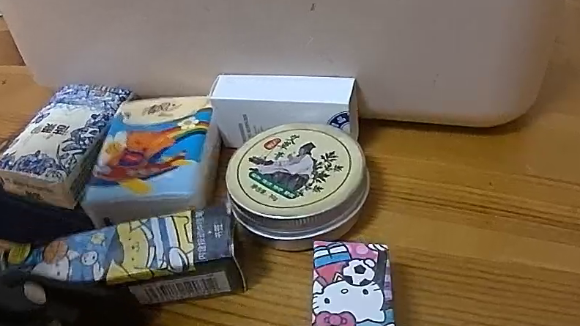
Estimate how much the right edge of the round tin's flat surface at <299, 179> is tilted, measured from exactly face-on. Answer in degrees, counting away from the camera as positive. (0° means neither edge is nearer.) -11
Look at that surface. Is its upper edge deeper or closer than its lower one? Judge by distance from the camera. Deeper
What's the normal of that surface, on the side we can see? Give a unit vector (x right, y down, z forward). (-0.15, -0.72, -0.68)
